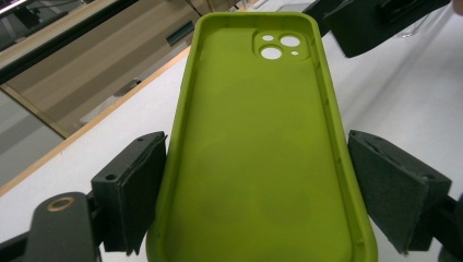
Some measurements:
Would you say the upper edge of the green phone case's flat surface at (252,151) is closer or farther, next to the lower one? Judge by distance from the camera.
farther
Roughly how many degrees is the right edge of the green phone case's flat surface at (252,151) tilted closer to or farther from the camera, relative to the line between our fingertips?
1 degree closer to the camera
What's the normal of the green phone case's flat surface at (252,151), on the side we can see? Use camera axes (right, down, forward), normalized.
(-0.03, -0.54, -0.84)
